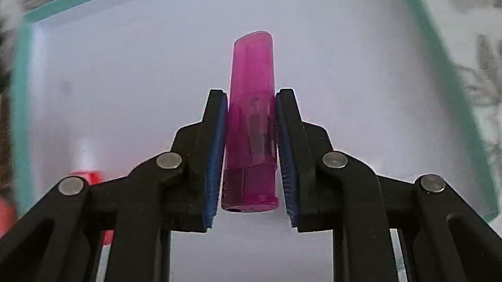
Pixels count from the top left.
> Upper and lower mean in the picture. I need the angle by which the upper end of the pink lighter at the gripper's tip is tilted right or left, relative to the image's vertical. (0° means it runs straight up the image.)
3° right
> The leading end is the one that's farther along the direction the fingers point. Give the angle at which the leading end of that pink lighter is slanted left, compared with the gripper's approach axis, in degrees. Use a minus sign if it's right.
-3
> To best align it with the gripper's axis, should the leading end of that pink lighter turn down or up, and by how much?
turn it 27° down
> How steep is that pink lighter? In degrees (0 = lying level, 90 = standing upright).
20°
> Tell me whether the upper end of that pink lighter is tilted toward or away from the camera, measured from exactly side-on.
away from the camera
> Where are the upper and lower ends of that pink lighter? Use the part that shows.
(255, 31) and (247, 212)
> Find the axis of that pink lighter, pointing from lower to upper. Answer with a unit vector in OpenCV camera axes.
(0.04, -0.90, 0.44)
